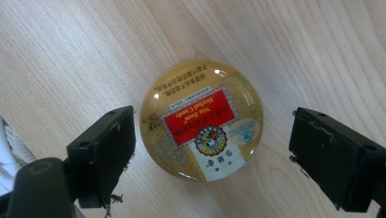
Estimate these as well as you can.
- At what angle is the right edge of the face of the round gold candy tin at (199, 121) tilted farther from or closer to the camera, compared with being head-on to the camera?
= 5° farther from the camera
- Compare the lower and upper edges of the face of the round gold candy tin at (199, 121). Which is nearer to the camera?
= The upper edge
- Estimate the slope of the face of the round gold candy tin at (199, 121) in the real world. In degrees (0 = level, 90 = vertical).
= 1°
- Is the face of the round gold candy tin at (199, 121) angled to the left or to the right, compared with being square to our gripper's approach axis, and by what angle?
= 3° to the right
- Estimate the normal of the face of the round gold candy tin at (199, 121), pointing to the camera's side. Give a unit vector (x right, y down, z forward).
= [0.06, 0.10, -0.99]
